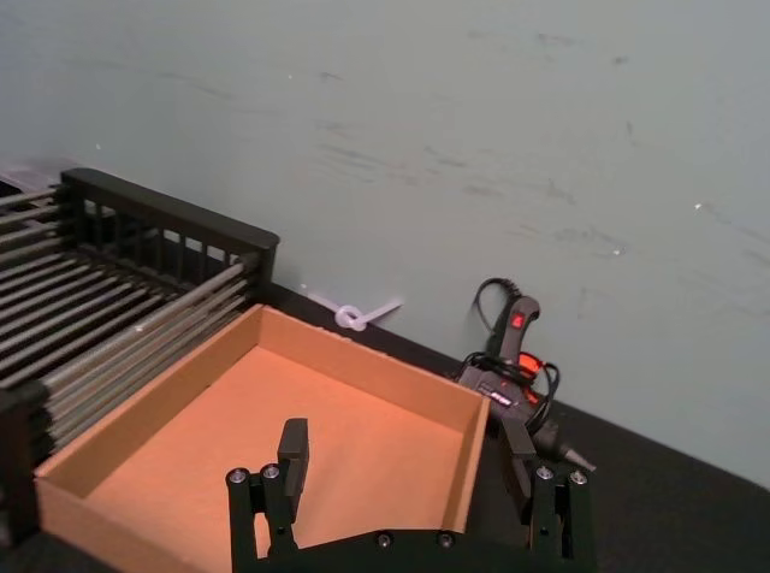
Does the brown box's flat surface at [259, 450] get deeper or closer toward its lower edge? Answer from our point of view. closer
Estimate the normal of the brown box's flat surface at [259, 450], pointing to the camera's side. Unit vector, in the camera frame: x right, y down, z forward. [0.22, -0.87, -0.45]
